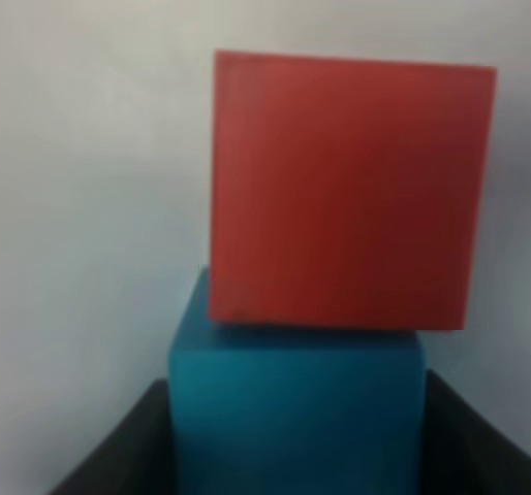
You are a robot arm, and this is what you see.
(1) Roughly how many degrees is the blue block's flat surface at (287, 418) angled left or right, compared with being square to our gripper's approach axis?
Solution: 0 deg
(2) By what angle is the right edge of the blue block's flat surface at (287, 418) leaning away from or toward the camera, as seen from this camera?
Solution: 3 deg away
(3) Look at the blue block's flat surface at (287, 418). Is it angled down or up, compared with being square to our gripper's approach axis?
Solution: Up
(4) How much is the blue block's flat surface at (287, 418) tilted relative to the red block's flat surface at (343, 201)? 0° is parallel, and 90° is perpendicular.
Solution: 1 deg
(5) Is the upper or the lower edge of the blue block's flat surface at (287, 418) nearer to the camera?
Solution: Upper
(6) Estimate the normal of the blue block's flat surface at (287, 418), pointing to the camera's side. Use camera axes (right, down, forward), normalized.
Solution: x=0.01, y=0.22, z=-0.98
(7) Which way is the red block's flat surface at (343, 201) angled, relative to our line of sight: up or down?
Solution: Down
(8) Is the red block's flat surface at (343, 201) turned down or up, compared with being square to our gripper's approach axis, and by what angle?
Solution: 9 deg up
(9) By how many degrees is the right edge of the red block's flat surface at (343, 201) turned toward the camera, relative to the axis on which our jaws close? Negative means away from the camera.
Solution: -2
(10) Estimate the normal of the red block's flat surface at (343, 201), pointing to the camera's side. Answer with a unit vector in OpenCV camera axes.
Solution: x=0.03, y=0.22, z=-0.97
